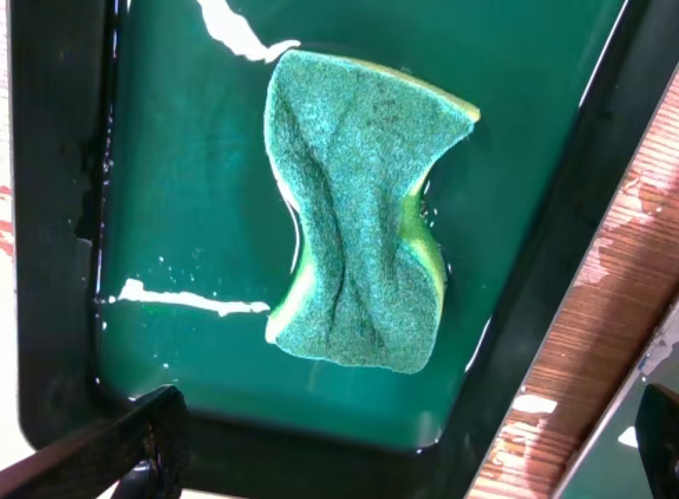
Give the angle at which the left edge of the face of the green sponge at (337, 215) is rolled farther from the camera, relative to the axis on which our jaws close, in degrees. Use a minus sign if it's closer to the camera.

-2

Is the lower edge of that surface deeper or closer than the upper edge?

Deeper.

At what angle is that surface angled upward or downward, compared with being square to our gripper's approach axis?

4° upward.

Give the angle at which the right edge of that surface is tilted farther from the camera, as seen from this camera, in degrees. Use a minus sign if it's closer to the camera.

-7

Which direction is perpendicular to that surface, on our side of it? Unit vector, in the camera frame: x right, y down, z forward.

x=-0.11, y=0.37, z=-0.92

